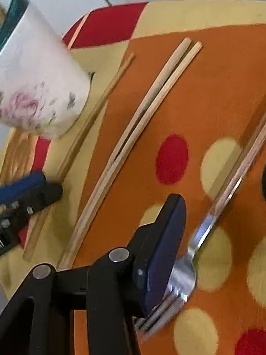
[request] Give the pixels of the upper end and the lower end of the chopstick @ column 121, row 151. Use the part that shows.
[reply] column 194, row 38 and column 63, row 269
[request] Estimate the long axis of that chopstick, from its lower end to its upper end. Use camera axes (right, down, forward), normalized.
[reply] [0.50, -0.86, -0.11]
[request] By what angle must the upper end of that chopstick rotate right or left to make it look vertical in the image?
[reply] Turn it 30 degrees left.
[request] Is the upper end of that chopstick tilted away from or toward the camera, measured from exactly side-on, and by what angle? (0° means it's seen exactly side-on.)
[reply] 4 degrees toward the camera.
